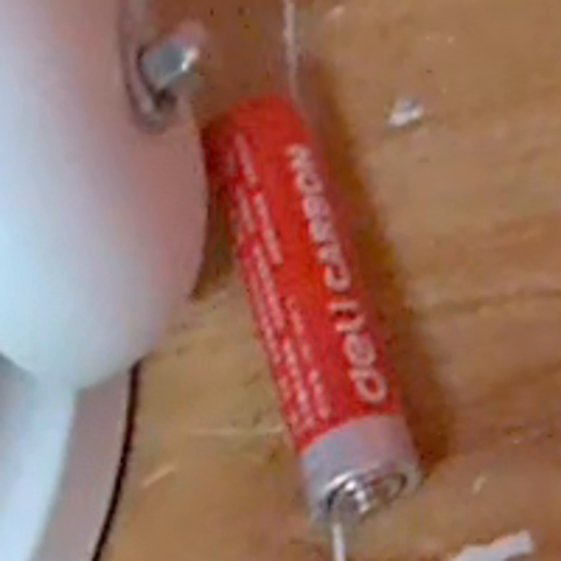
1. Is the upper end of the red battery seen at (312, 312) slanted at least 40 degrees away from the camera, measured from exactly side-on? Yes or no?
no
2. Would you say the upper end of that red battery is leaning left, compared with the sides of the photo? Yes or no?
yes
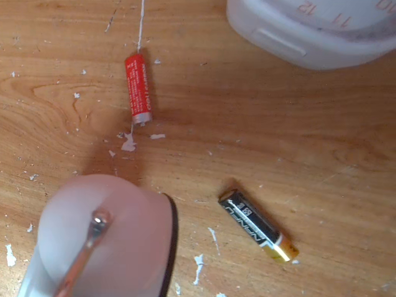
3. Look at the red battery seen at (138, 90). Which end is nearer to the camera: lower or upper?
lower
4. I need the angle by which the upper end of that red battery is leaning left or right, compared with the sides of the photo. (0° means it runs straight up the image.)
7 degrees left
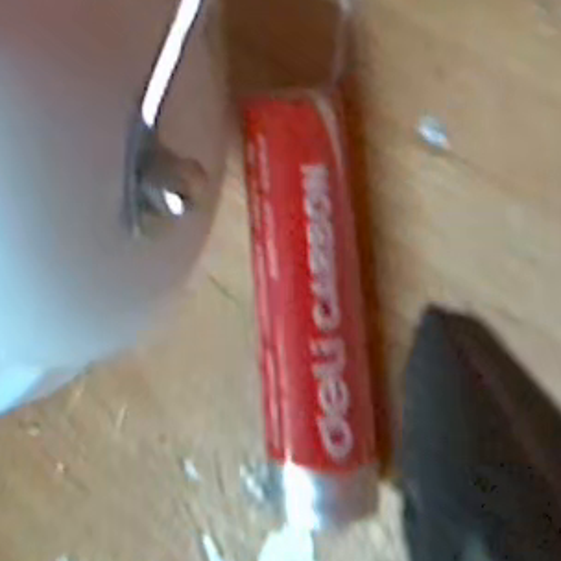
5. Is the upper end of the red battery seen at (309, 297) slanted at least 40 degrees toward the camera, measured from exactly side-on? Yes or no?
no
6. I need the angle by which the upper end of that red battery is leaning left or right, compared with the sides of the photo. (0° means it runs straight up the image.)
4 degrees left
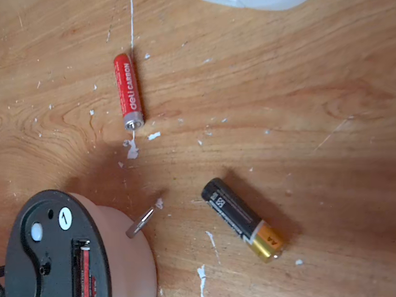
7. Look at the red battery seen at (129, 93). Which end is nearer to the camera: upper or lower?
lower
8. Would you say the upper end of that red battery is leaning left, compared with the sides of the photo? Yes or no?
yes
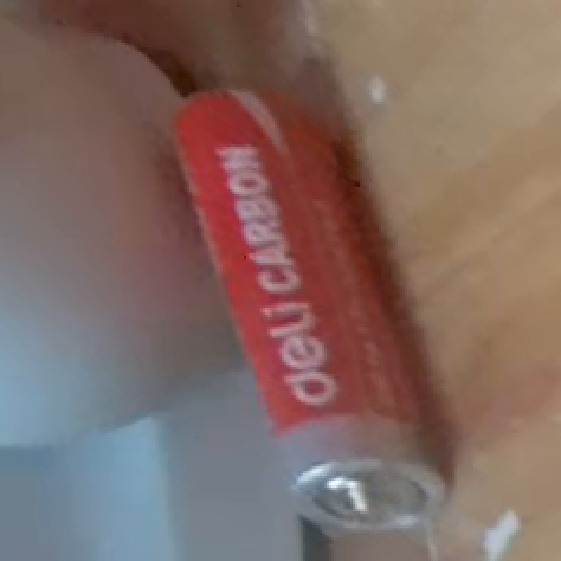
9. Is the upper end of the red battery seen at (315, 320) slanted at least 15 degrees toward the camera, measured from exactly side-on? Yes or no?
no
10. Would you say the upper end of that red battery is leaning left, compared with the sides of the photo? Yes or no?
yes
